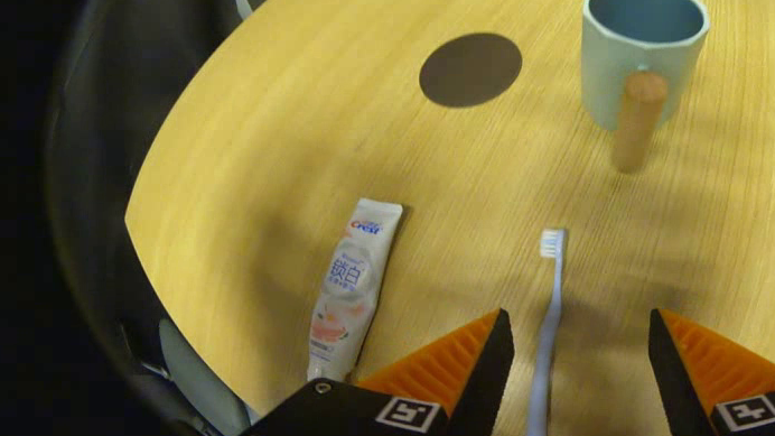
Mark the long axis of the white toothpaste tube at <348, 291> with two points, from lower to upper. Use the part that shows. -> <327, 385> and <382, 198>
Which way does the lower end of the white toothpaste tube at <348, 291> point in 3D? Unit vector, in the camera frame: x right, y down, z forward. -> [-0.35, 0.92, -0.18]
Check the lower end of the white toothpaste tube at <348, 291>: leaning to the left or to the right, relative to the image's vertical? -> to the left
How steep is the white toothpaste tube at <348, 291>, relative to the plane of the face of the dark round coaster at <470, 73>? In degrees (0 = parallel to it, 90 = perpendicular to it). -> 2 degrees
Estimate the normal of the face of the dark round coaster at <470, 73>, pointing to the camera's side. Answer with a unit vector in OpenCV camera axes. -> [-0.45, -0.29, -0.84]
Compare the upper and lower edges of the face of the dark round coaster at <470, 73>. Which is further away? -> the upper edge
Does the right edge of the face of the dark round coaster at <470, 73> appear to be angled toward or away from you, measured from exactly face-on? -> toward me
